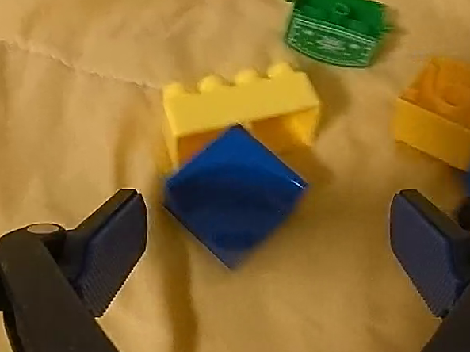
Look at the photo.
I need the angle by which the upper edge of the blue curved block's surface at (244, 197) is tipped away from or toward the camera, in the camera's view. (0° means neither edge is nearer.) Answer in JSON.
{"direction": "toward", "degrees": 3}
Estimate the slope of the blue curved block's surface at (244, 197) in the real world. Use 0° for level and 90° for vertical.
31°
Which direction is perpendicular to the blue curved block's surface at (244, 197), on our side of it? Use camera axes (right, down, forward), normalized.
[0.07, 0.02, -1.00]
